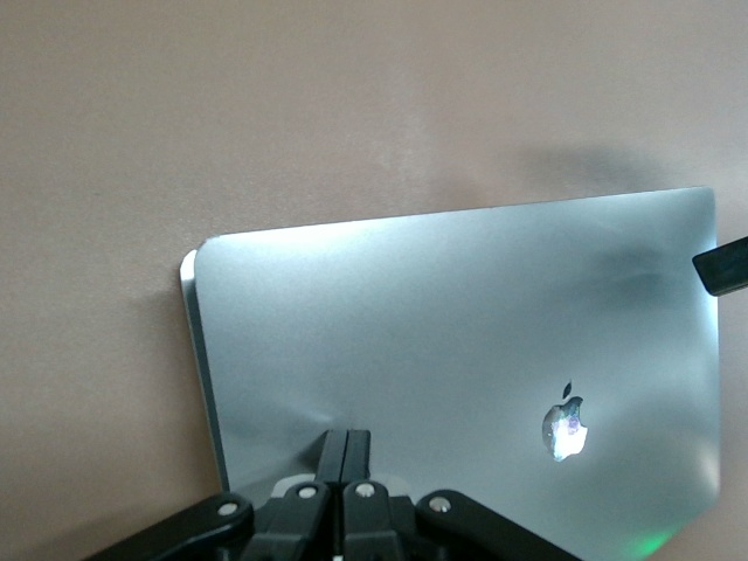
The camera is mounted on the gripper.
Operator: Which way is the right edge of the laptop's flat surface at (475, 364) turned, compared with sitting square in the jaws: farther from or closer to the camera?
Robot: farther
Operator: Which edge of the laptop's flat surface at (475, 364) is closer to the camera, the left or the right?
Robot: left
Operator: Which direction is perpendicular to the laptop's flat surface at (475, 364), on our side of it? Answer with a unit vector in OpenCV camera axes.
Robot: (0.44, 0.02, -0.90)
